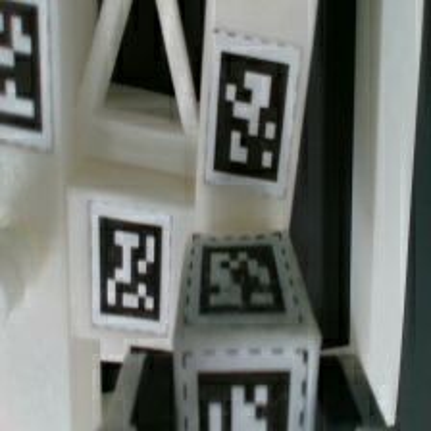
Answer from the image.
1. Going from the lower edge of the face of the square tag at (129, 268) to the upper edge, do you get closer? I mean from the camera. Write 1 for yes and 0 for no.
1
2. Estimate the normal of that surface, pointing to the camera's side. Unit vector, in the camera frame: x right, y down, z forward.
[0.00, 0.36, -0.93]
